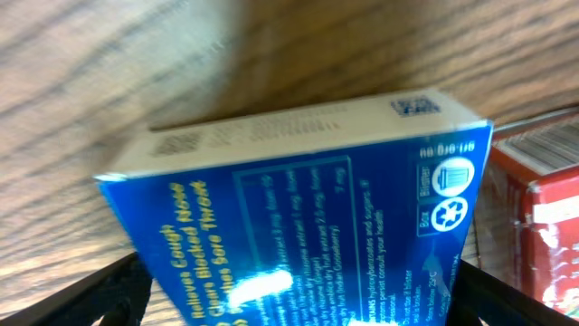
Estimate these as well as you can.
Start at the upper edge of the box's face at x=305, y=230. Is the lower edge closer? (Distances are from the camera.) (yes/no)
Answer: no
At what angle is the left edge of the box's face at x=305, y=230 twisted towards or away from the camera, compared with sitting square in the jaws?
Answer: 1 deg towards the camera
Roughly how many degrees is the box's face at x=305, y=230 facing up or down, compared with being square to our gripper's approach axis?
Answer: 1 deg up
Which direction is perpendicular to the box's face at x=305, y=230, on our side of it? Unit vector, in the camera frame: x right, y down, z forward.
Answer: x=0.02, y=0.40, z=-0.91
